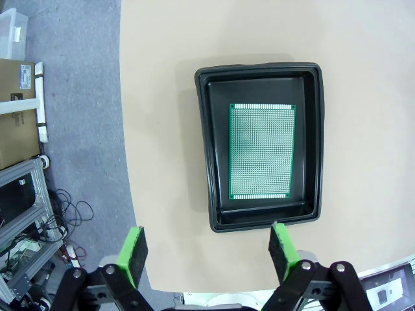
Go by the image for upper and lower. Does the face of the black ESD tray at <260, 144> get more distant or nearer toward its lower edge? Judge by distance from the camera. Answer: More distant.
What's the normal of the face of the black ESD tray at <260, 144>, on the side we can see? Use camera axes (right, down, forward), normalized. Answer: x=-0.04, y=0.26, z=-0.96
